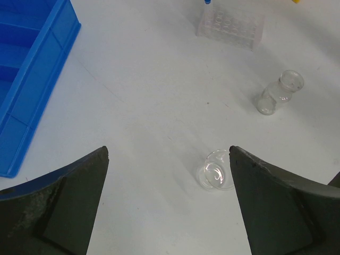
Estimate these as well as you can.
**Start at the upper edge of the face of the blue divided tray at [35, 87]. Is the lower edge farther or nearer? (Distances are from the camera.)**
Farther.

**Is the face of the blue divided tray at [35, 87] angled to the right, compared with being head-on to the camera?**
Yes.

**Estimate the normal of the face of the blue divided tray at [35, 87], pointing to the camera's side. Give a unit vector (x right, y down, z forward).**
(0.98, 0.20, 0.05)

